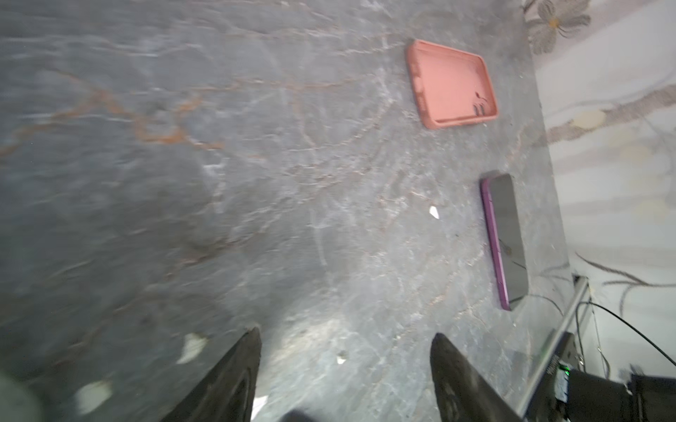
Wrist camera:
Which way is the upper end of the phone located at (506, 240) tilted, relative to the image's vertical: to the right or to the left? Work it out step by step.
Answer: Ends: upper (496, 175); lower (516, 310)
Result: to the left
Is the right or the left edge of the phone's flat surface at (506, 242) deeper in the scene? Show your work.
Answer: Normal (right, down, forward): [0.55, -0.08, -0.83]
Result: the right edge
